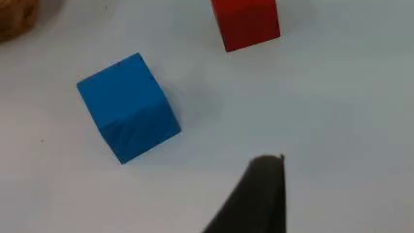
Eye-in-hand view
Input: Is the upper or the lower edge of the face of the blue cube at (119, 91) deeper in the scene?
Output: the upper edge
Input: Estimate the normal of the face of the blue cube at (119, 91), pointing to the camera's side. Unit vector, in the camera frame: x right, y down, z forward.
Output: [-0.20, -0.52, -0.83]
